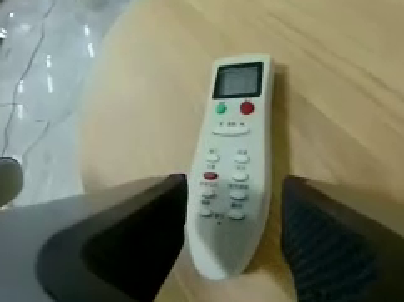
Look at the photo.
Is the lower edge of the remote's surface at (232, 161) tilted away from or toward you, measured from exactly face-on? Toward
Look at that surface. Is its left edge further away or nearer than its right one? Further away
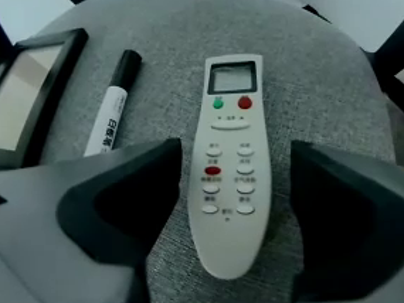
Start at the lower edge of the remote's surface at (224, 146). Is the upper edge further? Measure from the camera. Yes
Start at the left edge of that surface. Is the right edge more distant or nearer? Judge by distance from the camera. Nearer
